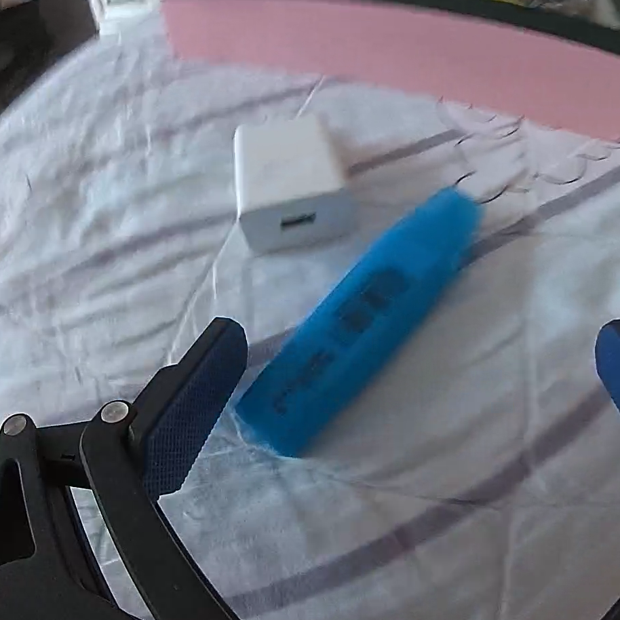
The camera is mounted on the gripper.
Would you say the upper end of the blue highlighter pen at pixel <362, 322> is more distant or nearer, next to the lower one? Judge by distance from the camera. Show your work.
Ends: upper <467, 194>; lower <255, 446>
Axis, lower to upper (right, down, forward): [0.66, -0.72, 0.19]
Result: more distant

